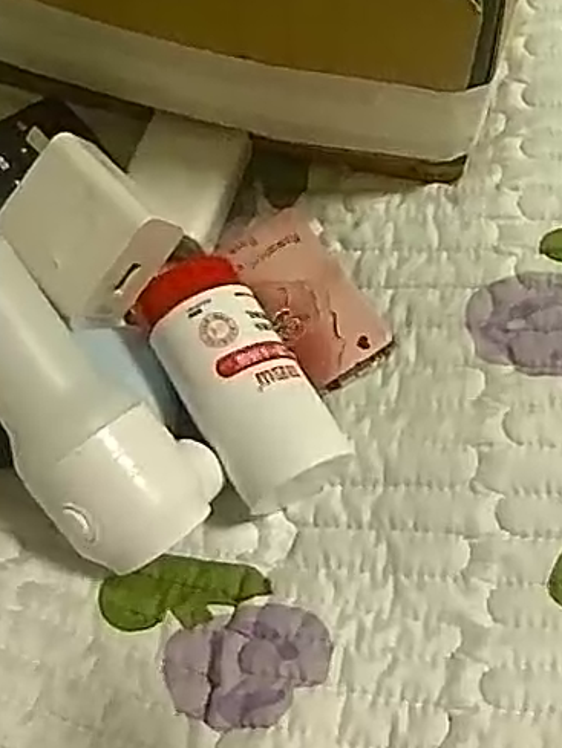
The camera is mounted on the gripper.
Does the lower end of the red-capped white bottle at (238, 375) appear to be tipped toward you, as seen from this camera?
yes
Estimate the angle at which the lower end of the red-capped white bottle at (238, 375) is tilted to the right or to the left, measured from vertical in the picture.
to the right by 31°
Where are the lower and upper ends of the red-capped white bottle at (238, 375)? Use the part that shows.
(311, 489) and (170, 258)
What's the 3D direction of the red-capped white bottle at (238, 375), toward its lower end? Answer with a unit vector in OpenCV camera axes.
[0.50, 0.82, -0.29]
